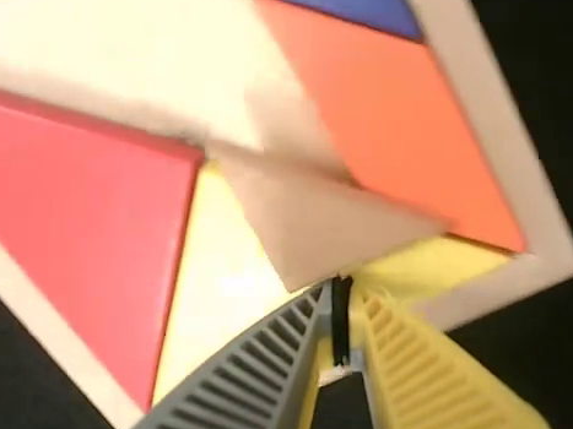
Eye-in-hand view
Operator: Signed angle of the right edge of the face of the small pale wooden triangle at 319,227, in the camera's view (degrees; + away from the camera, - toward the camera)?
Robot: -7
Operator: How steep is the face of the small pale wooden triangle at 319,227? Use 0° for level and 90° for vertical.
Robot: 4°
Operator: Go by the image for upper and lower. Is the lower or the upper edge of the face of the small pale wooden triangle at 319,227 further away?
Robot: Lower
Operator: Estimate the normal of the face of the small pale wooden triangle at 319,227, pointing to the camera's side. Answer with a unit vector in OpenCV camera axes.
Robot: (-0.17, 0.35, -0.92)
